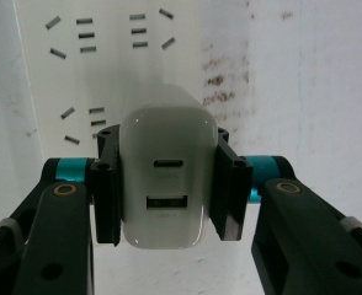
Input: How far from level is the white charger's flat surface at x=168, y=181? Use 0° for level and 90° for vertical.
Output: 9 deg
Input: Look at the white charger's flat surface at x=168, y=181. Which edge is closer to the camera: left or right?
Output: Left
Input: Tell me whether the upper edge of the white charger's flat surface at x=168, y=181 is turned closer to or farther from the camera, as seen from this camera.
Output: Closer
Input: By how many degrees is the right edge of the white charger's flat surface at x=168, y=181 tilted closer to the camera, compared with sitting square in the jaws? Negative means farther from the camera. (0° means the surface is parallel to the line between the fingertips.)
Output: -2
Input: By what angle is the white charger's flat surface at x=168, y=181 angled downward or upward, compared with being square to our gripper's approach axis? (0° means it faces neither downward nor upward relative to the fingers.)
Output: 0 deg
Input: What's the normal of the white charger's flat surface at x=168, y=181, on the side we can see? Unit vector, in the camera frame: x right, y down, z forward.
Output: [0.20, 0.31, -0.93]
